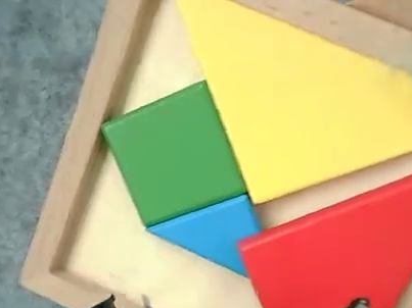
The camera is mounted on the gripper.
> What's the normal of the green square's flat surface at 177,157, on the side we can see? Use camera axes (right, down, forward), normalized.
(-0.11, 0.08, -0.99)
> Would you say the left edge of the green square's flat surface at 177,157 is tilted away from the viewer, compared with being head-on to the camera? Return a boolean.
True
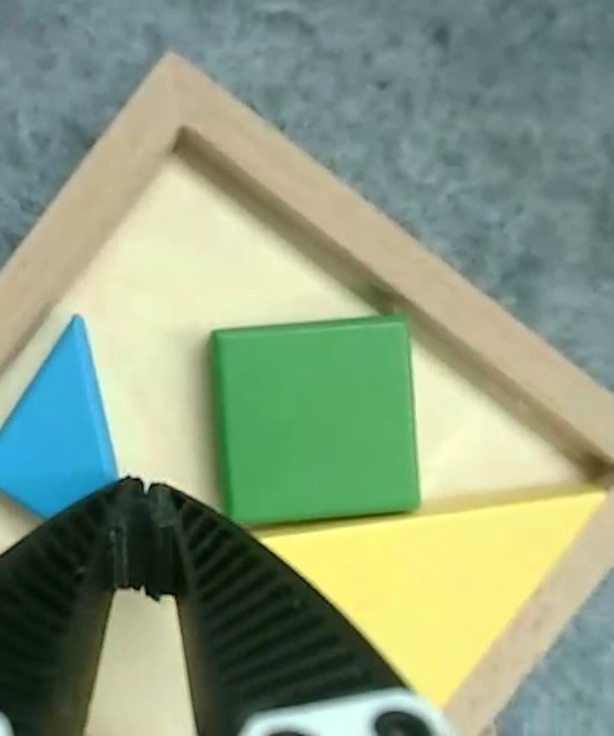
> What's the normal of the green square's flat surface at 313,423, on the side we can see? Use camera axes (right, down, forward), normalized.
(0.21, 0.01, -0.98)
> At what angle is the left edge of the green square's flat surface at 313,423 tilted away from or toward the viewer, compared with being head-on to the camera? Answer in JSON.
{"direction": "toward", "degrees": 12}
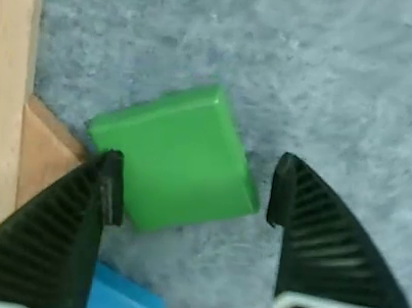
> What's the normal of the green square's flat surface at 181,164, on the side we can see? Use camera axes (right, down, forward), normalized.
(0.06, 0.55, -0.83)
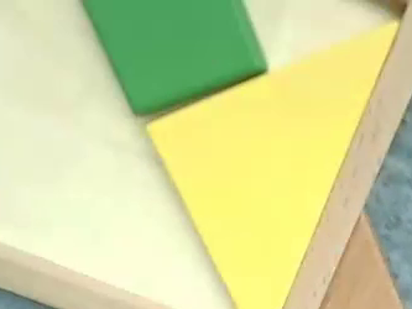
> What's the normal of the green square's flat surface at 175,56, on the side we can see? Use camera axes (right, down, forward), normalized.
(-0.25, 0.06, -0.97)
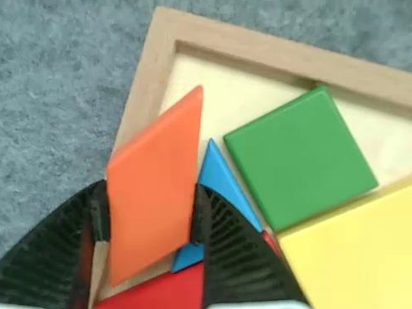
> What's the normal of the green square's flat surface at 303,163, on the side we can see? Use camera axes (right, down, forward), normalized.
(-0.06, 0.10, -0.99)
